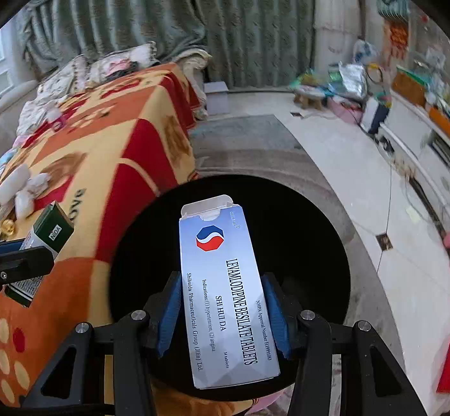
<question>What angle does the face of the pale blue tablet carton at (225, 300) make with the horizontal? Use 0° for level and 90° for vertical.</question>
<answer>3 deg</answer>
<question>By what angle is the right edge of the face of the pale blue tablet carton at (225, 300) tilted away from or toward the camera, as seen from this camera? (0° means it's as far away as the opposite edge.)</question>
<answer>6 deg toward</answer>
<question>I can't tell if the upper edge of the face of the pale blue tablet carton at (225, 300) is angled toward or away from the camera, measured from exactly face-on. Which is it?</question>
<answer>away</answer>
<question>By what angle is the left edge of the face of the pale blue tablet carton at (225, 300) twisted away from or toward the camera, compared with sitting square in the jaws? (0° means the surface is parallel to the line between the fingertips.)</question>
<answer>7 deg away</answer>
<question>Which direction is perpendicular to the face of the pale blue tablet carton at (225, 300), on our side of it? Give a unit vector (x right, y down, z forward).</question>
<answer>x=-0.10, y=-0.64, z=-0.76</answer>
